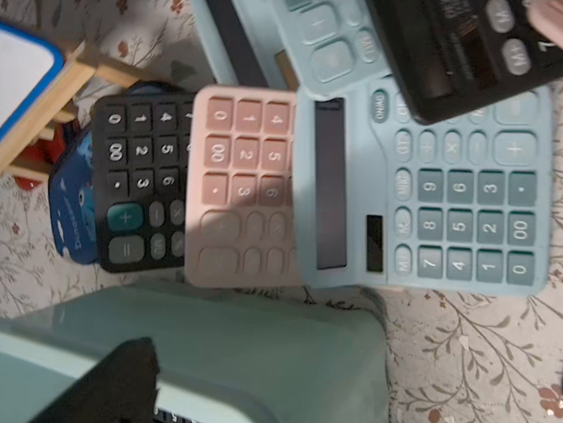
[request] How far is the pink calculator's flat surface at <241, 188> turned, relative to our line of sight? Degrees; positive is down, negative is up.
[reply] 14
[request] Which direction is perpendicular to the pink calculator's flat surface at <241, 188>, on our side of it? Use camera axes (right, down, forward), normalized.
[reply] [0.04, 0.29, -0.95]
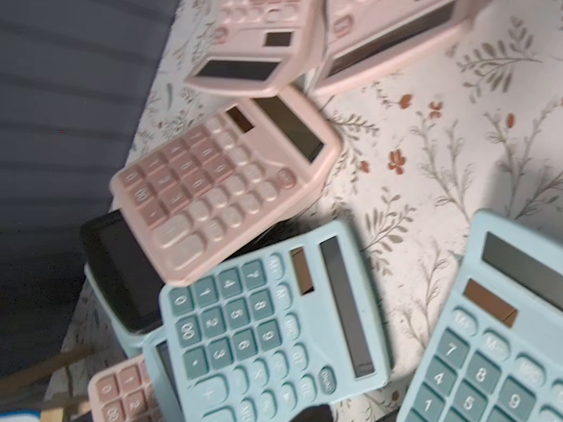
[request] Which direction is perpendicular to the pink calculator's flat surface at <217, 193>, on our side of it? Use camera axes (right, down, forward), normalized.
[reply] [-0.46, -0.48, -0.75]
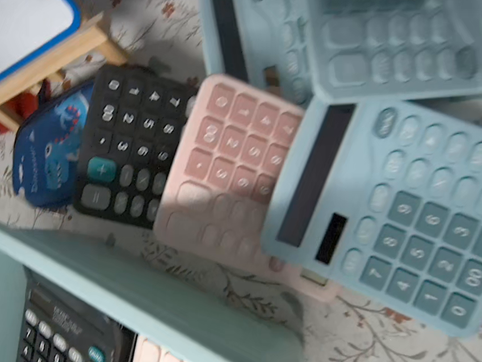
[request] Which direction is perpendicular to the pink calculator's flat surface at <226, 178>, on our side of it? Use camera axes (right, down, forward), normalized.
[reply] [0.24, 0.15, -0.96]
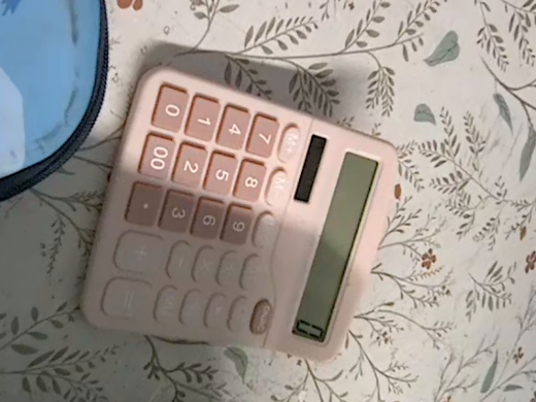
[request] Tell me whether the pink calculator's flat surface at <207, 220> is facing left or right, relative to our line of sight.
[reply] Right
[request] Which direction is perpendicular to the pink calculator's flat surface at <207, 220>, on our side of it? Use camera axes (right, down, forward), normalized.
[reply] [0.48, 0.26, -0.84]
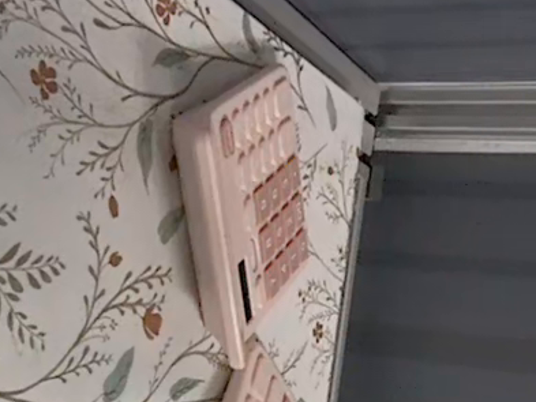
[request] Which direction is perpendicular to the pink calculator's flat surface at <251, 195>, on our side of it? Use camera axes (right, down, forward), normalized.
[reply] [0.90, 0.01, -0.43]
